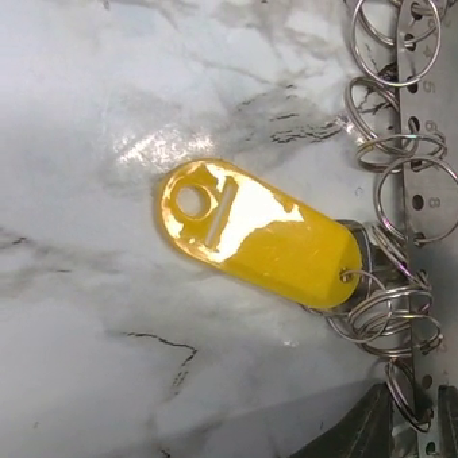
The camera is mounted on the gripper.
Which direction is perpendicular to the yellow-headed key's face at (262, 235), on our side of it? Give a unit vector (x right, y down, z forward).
[0.30, -0.06, -0.95]

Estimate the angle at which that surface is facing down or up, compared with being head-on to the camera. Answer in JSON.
{"direction": "up", "degrees": 3}

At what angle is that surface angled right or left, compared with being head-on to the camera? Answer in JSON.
{"direction": "right", "degrees": 21}

